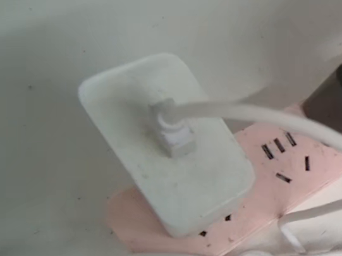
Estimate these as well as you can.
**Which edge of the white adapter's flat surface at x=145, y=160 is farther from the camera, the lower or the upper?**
upper

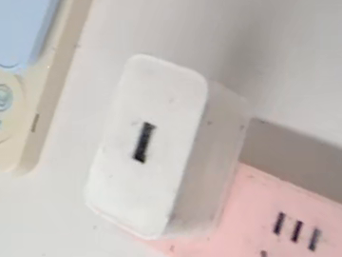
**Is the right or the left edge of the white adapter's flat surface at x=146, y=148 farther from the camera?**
left

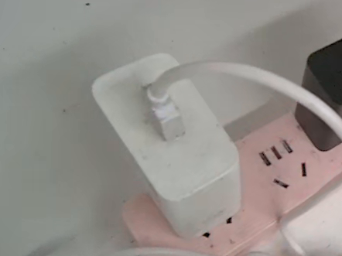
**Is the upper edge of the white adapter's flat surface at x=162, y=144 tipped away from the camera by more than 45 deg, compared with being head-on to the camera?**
no

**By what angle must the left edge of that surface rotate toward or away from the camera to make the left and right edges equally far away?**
turn it 7 deg toward the camera

